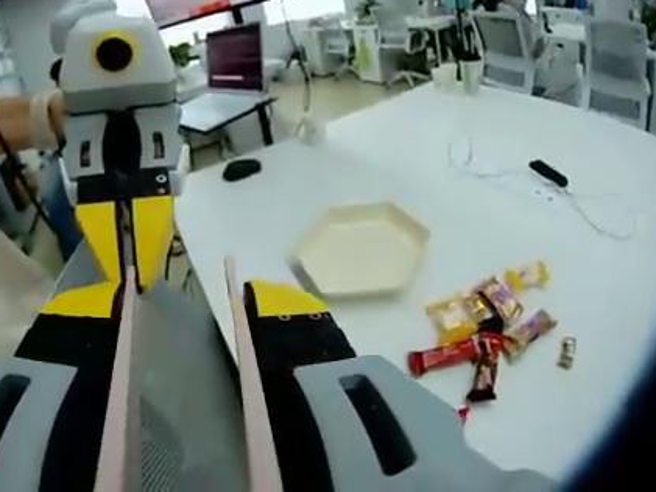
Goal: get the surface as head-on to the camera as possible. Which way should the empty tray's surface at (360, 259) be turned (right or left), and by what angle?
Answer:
0 degrees
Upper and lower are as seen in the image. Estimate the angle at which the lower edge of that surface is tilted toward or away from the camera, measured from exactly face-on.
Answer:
46 degrees toward
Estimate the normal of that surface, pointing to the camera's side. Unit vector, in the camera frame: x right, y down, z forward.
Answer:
x=-0.06, y=-0.75, z=-0.66
